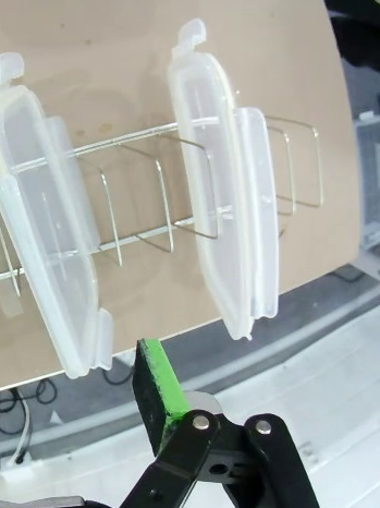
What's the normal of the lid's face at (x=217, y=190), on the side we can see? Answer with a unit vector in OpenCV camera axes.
x=-0.98, y=0.18, z=-0.11
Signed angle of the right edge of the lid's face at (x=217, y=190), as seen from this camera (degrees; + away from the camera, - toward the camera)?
-78
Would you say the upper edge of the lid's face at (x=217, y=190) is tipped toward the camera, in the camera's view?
yes
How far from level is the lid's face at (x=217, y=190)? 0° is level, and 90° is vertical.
74 deg
